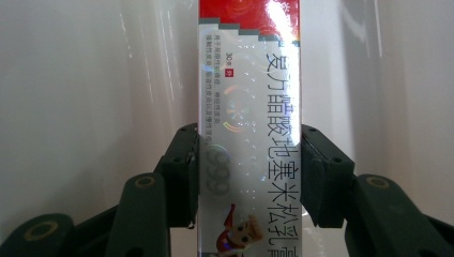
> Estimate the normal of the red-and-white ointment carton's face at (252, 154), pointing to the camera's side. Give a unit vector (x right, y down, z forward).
(-0.03, -0.01, -1.00)
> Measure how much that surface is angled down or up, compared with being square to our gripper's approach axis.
18 degrees up
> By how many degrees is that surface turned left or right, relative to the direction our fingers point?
2 degrees left
